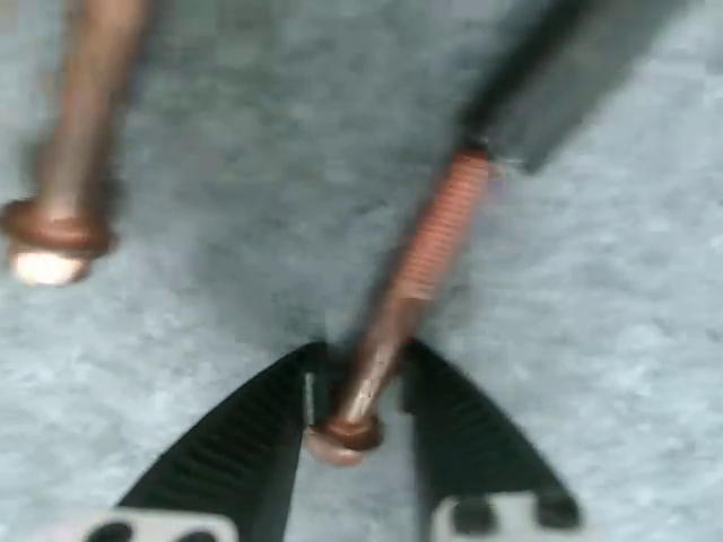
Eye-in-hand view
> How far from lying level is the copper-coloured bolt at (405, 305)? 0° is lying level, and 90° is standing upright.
9 degrees
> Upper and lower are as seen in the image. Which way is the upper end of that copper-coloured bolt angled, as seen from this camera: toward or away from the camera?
toward the camera
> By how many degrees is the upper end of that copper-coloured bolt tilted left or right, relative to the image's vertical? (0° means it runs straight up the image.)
25 degrees right
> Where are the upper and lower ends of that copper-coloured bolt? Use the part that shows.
(478, 149) and (330, 464)
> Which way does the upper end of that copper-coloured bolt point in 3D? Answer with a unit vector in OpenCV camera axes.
[0.38, -0.88, -0.28]
